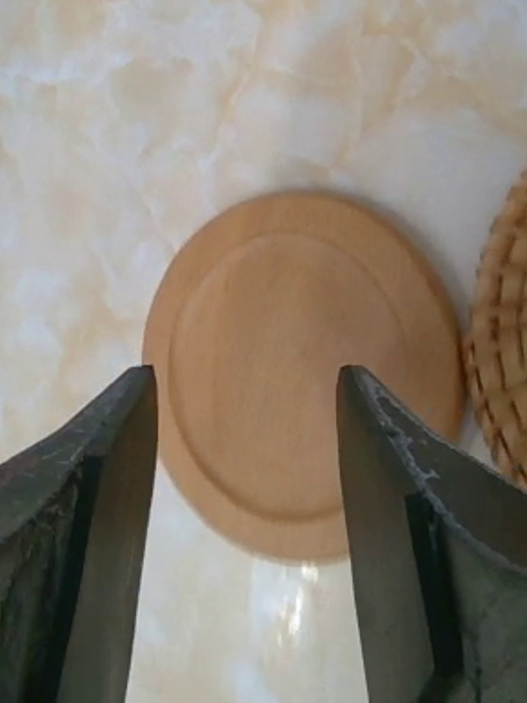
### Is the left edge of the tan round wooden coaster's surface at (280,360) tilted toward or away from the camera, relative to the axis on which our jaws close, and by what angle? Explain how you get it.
Normal (right, down, forward): x=-0.55, y=0.09, z=-0.83
Line between the fingertips: x=1.00, y=0.00, z=0.01
Result: away by 34°

